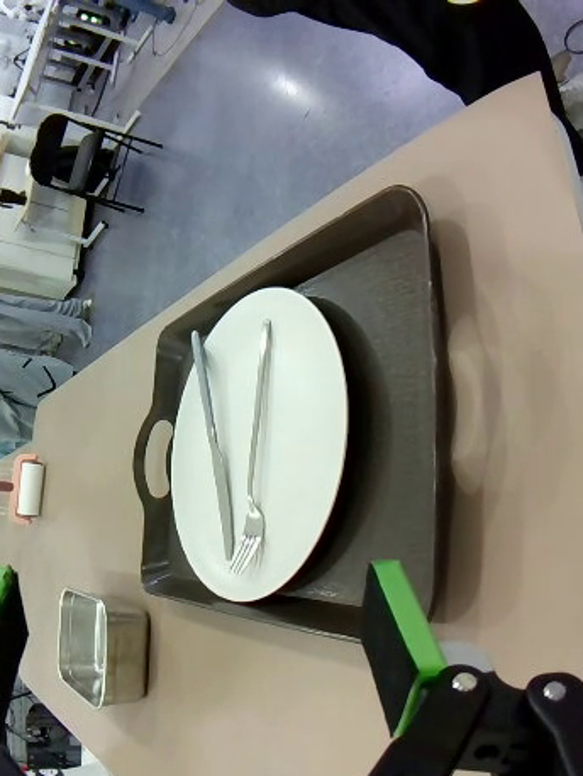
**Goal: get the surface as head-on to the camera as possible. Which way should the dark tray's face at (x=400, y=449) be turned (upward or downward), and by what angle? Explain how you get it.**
Normal (right, down, forward): x=-0.73, y=-0.20, z=-0.65
Result: turn it 10° down

